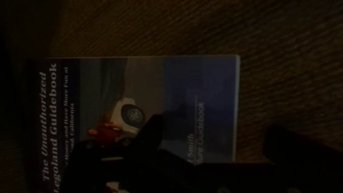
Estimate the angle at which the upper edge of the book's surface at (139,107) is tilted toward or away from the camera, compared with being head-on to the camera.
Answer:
4 degrees toward.
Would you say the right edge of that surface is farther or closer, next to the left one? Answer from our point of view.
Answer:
Closer.
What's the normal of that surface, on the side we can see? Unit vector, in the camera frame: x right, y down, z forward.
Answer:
x=-0.42, y=0.02, z=-0.91
